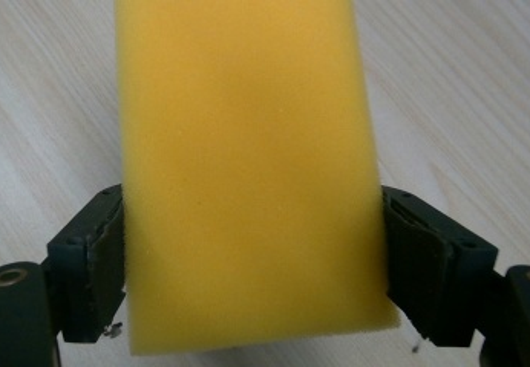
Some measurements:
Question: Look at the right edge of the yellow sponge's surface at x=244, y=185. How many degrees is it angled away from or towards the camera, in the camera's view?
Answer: 5° away from the camera

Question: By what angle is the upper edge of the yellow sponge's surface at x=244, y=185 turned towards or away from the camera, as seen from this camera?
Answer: 4° away from the camera

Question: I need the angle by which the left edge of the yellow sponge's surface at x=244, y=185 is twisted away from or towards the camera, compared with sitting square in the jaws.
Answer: 0°

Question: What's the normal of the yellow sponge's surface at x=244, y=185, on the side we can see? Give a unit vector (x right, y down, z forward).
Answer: x=0.14, y=-0.08, z=-0.99

